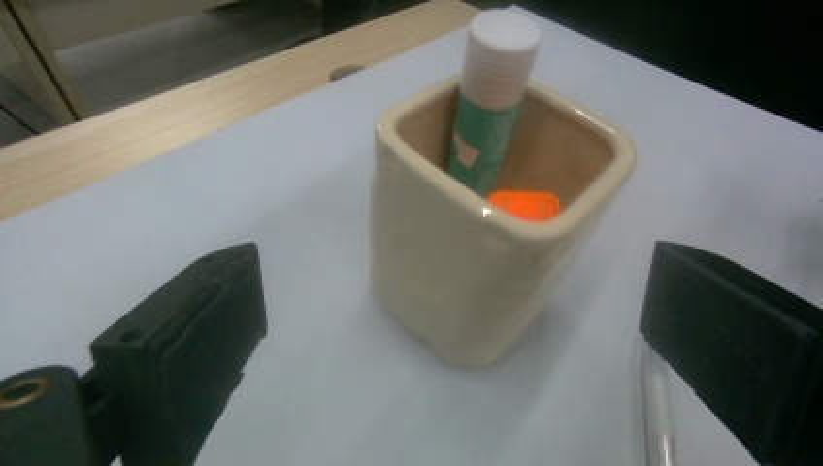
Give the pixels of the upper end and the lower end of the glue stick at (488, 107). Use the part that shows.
(513, 11) and (466, 191)
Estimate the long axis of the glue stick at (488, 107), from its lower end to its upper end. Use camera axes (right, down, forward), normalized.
[0.06, -0.55, -0.83]
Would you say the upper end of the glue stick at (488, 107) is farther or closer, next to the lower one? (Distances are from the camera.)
Closer
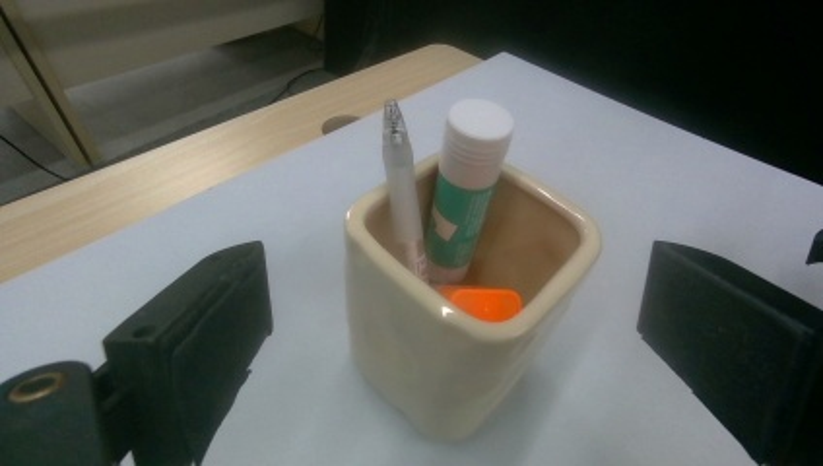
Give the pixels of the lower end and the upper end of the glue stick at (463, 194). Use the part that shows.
(438, 283) and (489, 101)
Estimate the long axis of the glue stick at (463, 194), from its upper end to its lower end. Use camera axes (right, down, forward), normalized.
[-0.11, 0.65, 0.75]
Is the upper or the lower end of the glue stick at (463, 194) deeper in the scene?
Lower
